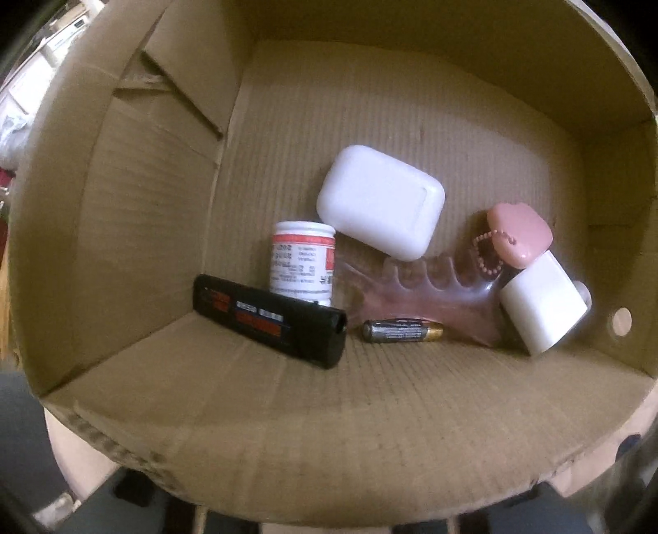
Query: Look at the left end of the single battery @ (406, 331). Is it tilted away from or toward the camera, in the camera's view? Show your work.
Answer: Ends: left (361, 330); right (452, 331)
Axis, right to left (right, down, forward): (-0.98, -0.09, -0.19)
Result: toward
